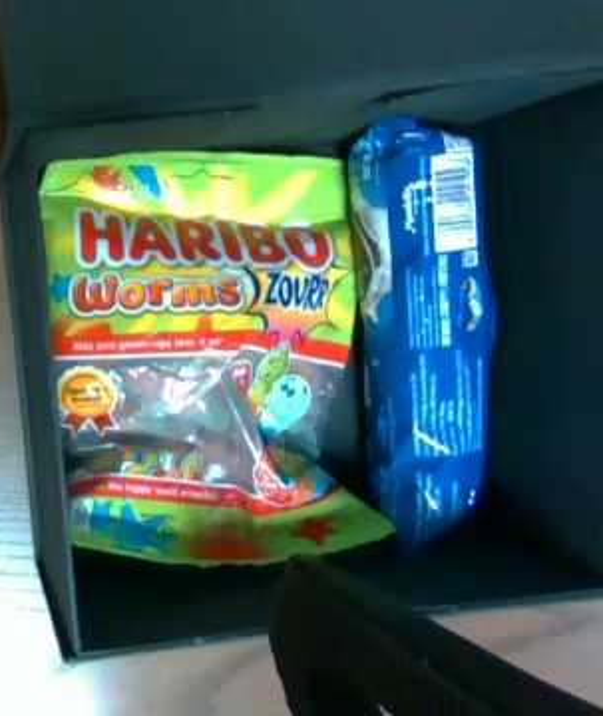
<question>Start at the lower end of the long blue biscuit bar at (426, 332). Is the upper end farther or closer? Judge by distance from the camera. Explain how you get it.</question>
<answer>Ends: upper (414, 113); lower (436, 550)
Axis, lower to upper (right, down, forward): x=-0.07, y=-0.98, z=-0.17
Result: Closer</answer>
